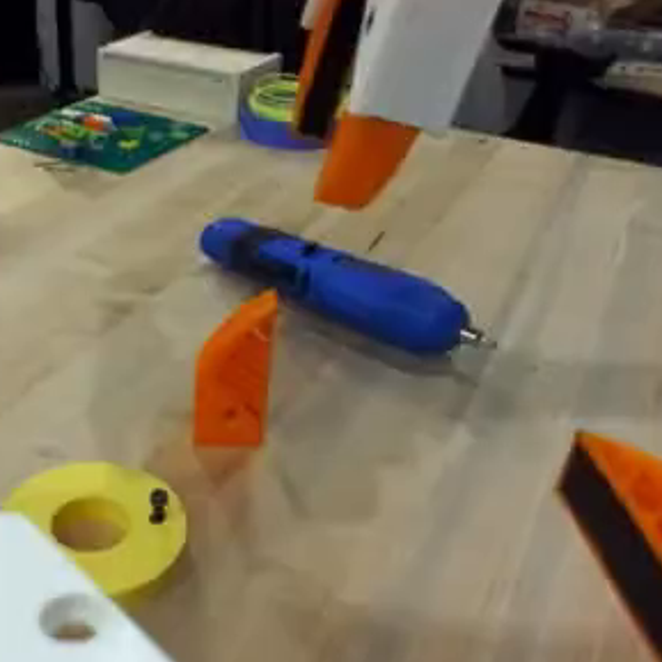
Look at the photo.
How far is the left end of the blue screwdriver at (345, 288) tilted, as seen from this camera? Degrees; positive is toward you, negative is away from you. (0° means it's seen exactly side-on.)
-28
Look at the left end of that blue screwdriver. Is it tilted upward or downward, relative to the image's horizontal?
Up
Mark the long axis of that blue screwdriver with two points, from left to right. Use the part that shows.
(203, 231) and (493, 347)
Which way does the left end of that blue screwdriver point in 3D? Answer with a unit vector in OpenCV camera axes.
(-0.82, -0.37, 0.45)
